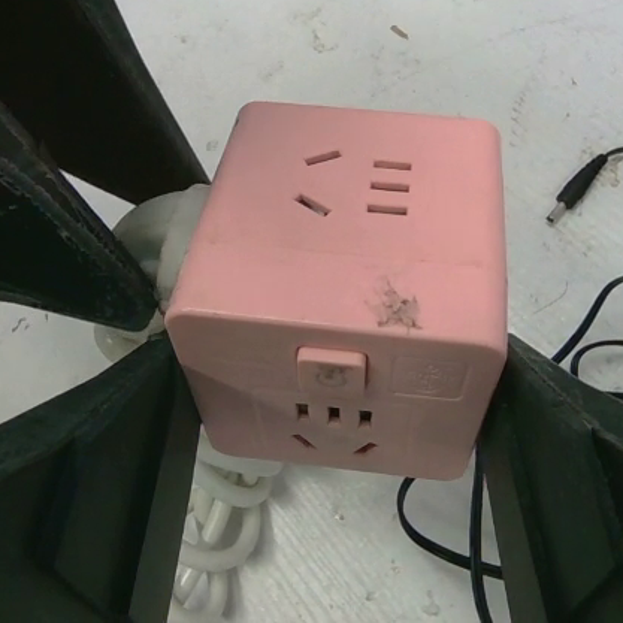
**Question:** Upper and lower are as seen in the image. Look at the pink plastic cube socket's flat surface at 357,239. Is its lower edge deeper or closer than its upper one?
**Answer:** closer

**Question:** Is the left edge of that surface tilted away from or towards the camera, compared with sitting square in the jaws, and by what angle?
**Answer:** 0°

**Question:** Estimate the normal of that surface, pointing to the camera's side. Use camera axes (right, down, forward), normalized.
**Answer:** [-0.05, -0.58, -0.81]

